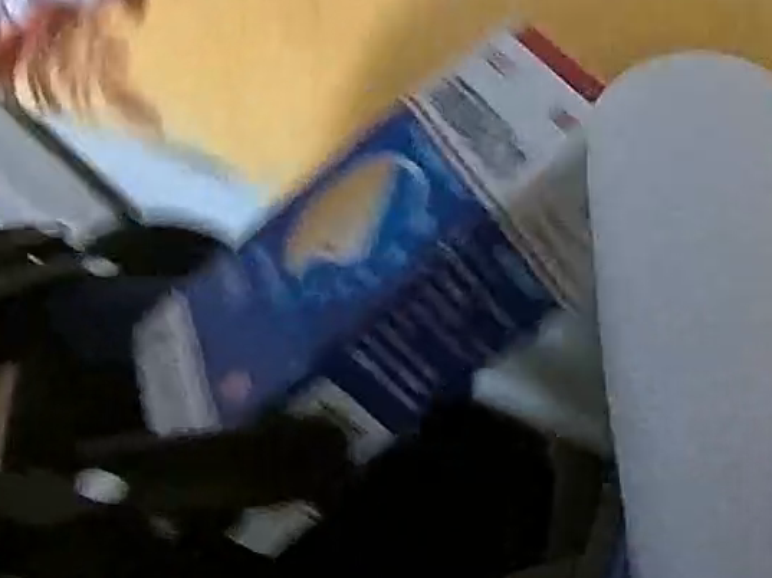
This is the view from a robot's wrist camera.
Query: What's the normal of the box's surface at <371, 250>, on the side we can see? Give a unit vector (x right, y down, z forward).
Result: x=-0.55, y=-0.54, z=-0.64
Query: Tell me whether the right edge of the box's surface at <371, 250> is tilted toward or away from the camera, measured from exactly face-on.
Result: Toward the camera
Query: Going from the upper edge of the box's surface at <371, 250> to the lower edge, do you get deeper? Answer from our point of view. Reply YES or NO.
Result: NO
